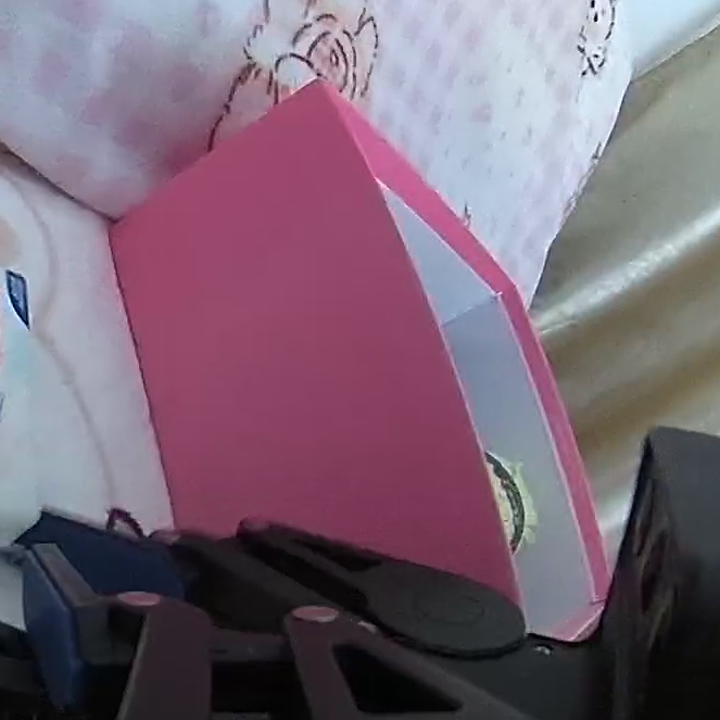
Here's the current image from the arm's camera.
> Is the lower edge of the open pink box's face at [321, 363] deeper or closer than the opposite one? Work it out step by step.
Normal (right, down, forward): [-0.42, -0.18, -0.89]
Result: Closer.
